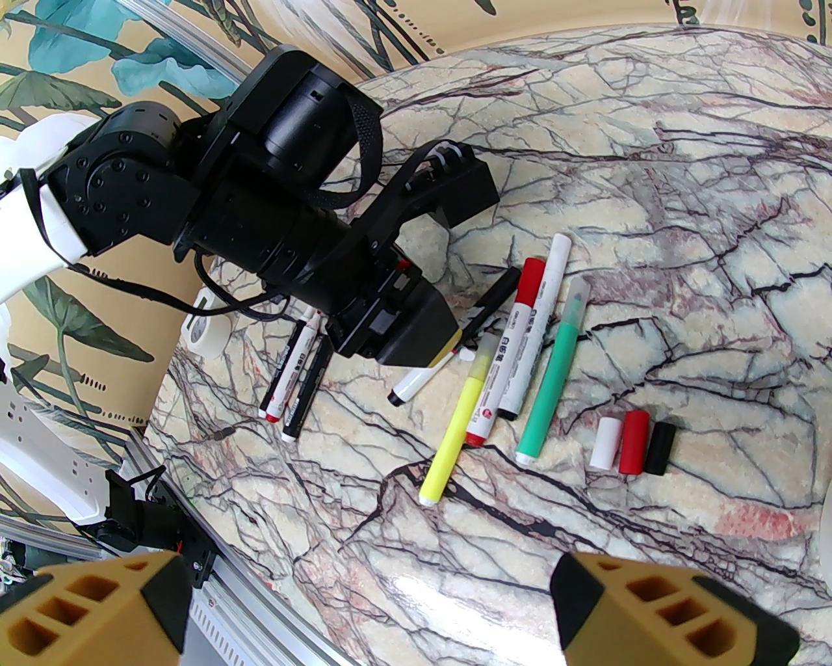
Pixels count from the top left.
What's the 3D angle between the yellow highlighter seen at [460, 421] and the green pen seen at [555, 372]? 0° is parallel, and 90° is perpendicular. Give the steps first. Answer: Ends: upper [491, 334]; lower [425, 506]
Axis, lower to upper (right, down, forward): (0.36, -0.91, 0.20)
Other ends: upper [581, 277]; lower [522, 465]
Other axis, lower to upper: (0.36, -0.91, 0.20)
Result: 0°
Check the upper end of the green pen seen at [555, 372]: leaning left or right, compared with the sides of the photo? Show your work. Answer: Ends: upper [581, 277]; lower [522, 465]
Result: Right
